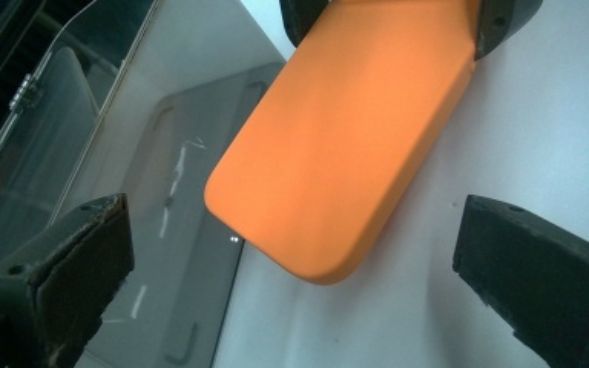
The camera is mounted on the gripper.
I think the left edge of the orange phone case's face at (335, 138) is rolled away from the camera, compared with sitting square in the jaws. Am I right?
Yep
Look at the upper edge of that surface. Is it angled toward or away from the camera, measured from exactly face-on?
Away
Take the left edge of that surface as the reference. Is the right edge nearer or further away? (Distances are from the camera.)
Nearer
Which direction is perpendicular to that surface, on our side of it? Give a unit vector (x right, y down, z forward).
(-0.50, -0.43, -0.75)
